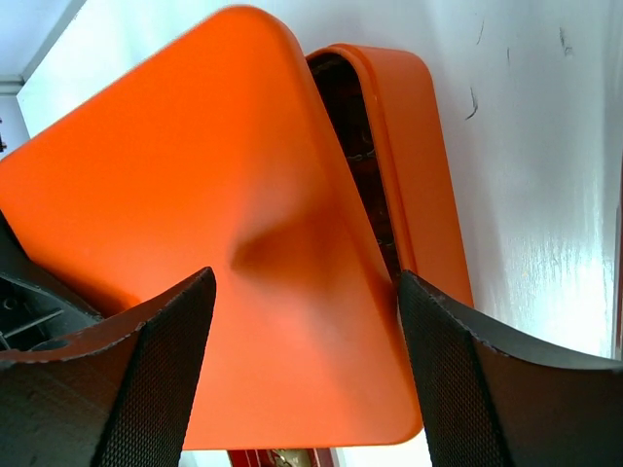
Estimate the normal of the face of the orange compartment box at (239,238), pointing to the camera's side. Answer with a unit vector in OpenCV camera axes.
x=-0.36, y=0.33, z=-0.87
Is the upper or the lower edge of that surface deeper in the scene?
lower
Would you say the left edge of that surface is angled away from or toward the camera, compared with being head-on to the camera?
away
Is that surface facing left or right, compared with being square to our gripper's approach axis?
left
